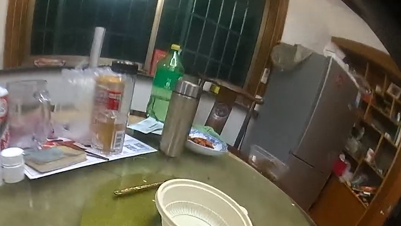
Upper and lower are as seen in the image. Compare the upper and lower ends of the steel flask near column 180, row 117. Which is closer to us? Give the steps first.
Ends: lower column 168, row 156; upper column 191, row 78
Axis, upper to lower (right, down, forward): (-0.33, 0.93, 0.14)
Result: the upper end
